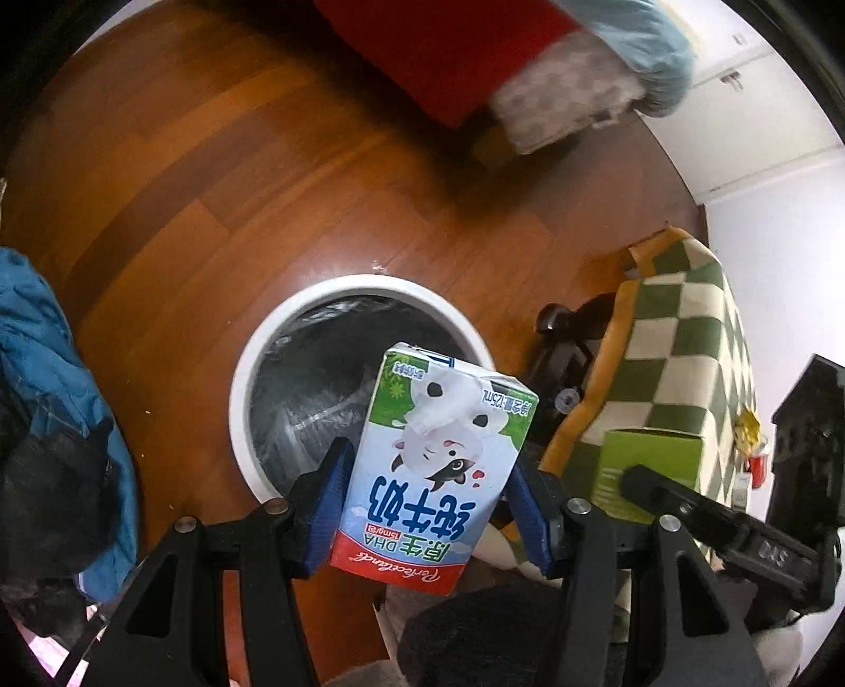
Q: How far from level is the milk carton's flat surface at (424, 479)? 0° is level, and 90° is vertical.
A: 24°
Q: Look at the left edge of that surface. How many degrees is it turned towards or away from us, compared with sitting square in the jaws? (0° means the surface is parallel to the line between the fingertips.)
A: towards by 3°
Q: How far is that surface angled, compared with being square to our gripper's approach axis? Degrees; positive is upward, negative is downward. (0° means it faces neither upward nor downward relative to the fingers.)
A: 9
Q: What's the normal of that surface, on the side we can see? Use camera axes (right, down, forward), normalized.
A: x=0.04, y=0.07, z=-1.00
